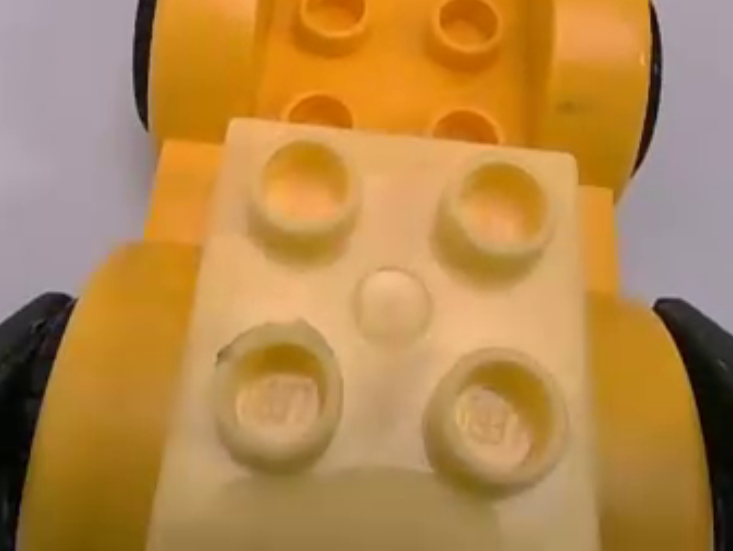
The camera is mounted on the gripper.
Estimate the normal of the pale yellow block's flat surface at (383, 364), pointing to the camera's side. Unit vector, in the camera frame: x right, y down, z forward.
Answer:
[0.07, -0.31, -0.95]
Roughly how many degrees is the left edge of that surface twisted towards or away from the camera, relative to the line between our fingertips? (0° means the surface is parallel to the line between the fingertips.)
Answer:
towards by 3°
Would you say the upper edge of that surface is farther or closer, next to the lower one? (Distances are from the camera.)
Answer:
farther
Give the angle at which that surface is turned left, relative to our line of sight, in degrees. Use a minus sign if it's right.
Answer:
-5
